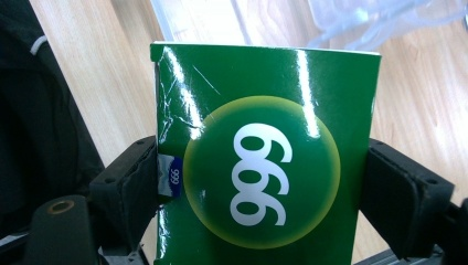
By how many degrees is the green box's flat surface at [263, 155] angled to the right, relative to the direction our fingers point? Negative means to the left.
-1
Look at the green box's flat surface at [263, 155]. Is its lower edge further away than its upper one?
Yes.
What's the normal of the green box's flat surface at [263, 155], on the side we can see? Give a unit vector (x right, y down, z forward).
(-0.01, 0.16, -0.99)
